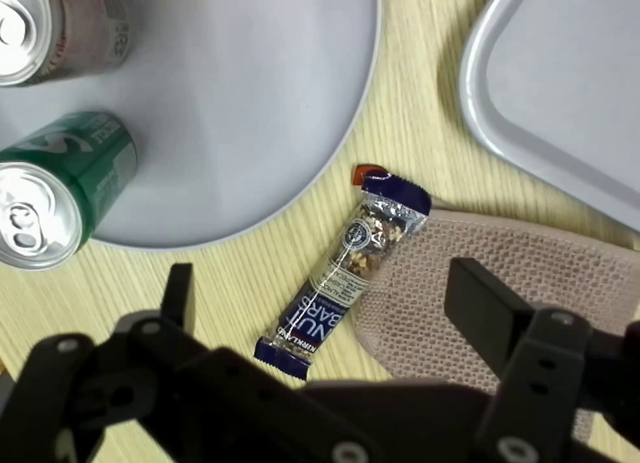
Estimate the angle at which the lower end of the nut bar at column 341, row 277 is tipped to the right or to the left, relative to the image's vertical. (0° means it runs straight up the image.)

Left by 37 degrees.

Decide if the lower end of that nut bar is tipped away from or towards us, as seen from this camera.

Away.

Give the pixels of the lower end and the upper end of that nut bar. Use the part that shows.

column 272, row 371 and column 412, row 182

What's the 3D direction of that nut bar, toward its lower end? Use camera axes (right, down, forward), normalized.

x=-0.54, y=0.80, z=0.27

